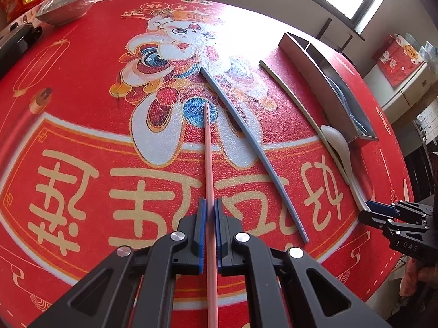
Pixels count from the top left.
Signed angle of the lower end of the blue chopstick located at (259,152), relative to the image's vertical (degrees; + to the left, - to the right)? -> -31
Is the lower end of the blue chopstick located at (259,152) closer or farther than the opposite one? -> closer
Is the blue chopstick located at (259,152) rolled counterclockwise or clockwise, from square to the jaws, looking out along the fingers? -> counterclockwise
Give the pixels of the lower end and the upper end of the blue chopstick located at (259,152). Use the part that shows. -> (307,242) and (201,67)
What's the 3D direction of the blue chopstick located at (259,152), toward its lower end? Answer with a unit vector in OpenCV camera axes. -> [0.47, 0.86, -0.22]
